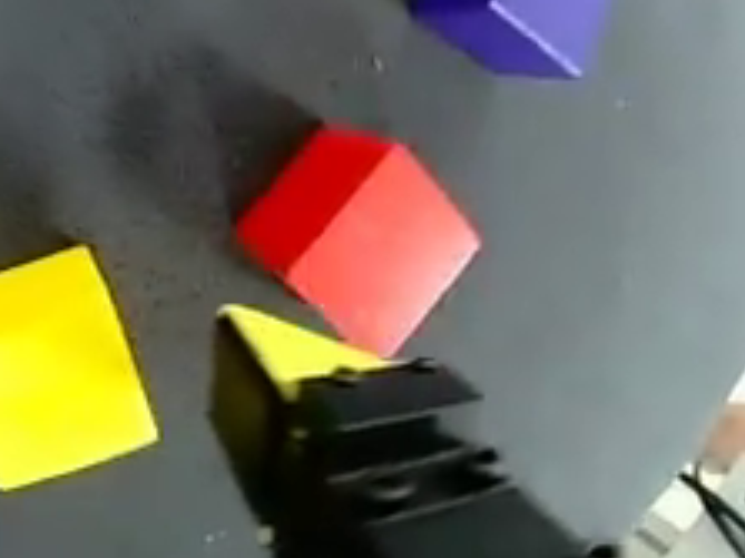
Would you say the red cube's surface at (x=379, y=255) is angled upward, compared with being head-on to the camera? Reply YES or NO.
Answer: NO
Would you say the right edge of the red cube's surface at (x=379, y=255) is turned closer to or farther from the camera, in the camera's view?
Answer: Farther.
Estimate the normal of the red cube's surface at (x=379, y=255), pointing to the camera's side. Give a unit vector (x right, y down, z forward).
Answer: [0.47, 0.31, -0.83]
